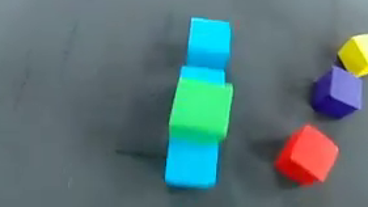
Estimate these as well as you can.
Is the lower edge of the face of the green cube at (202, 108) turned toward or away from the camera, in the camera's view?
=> Toward.
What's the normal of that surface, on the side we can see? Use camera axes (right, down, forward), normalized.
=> (0.06, -0.39, -0.92)
